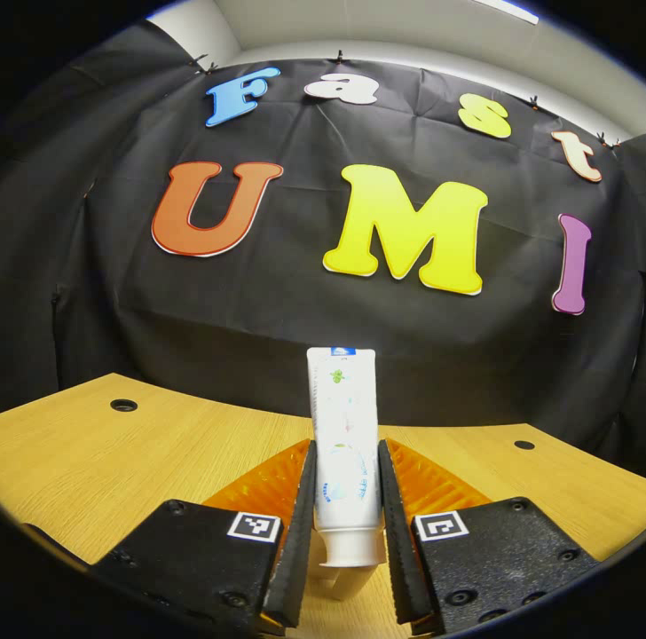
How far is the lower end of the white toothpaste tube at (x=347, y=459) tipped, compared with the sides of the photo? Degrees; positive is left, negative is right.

-2

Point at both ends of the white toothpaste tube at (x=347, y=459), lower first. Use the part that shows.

(x=351, y=566) and (x=344, y=347)

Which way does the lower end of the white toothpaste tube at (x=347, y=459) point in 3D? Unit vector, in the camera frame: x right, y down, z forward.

(-0.02, 0.84, -0.54)

